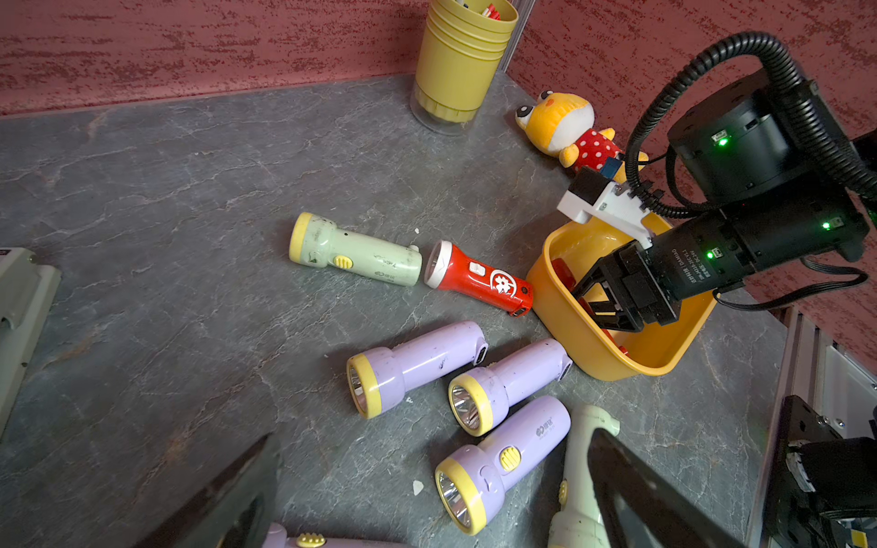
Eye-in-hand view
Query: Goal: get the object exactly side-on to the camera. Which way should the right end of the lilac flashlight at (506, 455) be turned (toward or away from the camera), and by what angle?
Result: turn it 33 degrees toward the camera
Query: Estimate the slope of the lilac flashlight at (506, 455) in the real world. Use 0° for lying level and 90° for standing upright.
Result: 5 degrees
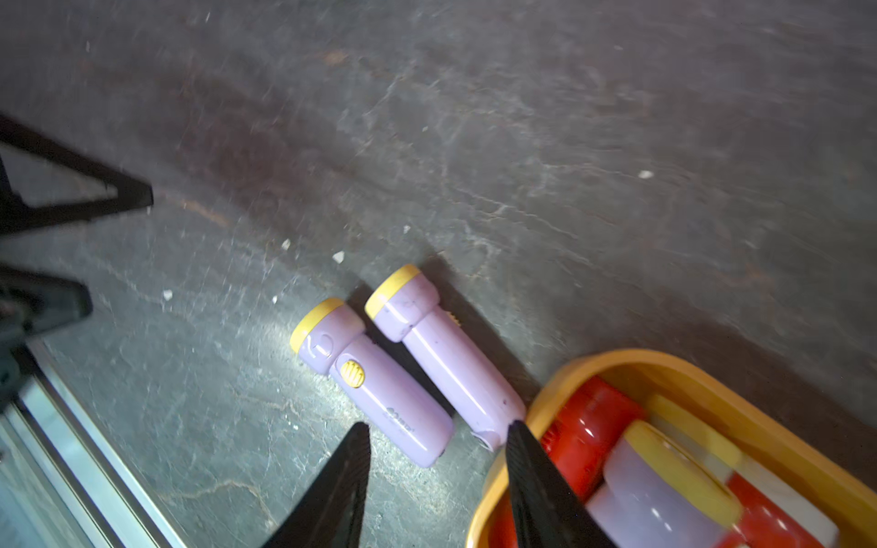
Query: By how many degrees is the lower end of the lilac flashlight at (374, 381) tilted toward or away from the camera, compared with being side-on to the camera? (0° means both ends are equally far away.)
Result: 3 degrees toward the camera
